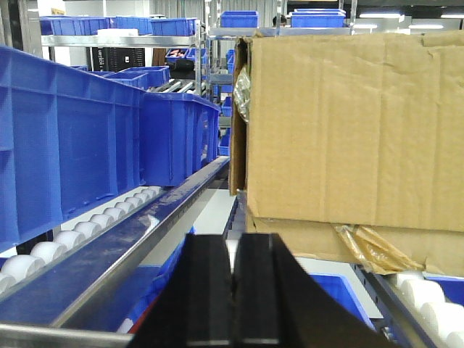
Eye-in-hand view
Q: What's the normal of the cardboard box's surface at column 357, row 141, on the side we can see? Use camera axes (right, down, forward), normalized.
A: (-0.19, 0.08, -0.98)
